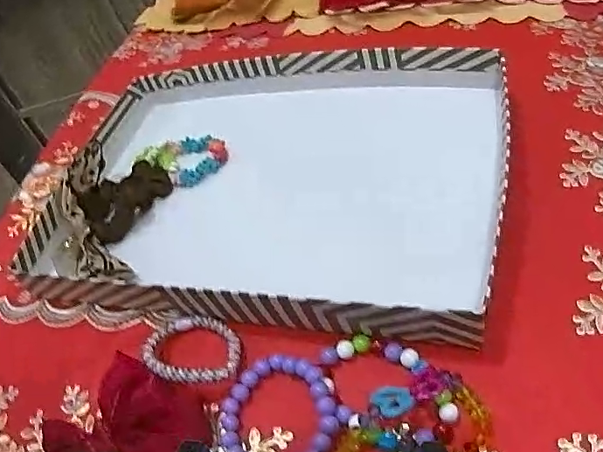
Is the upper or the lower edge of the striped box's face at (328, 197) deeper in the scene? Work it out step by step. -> Normal (right, down, forward): x=-0.27, y=-0.64, z=-0.72
Result: The upper edge
